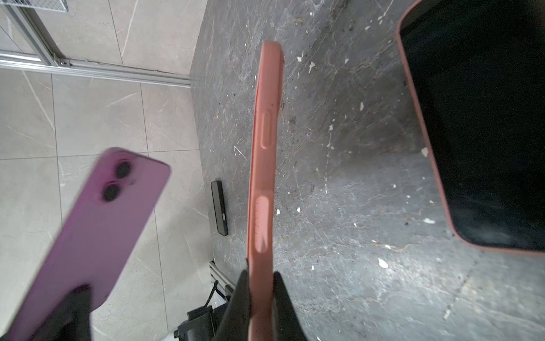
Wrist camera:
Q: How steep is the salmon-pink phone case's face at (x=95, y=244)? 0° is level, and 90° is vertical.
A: 60 deg
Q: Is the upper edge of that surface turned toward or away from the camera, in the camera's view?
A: toward
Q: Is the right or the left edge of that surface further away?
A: right
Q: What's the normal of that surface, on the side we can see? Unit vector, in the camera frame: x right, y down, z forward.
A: x=0.86, y=0.39, z=-0.32
